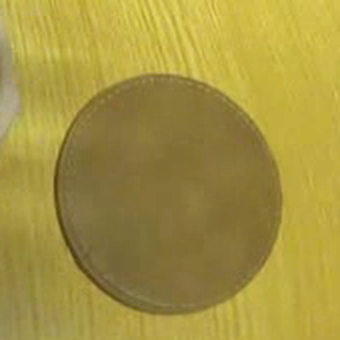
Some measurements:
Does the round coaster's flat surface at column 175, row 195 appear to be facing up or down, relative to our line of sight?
Up.
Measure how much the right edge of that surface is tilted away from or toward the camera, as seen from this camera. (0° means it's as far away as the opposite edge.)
33° away from the camera.
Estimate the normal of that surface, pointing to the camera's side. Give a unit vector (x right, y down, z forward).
x=0.53, y=-0.23, z=-0.82
